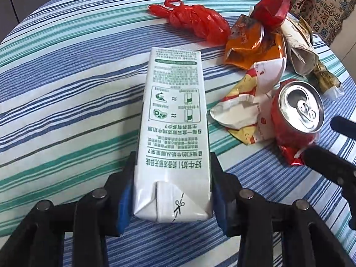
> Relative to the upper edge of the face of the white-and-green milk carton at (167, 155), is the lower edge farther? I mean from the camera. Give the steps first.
Normal (right, down, forward): [-0.03, -0.39, -0.92]
Result: no
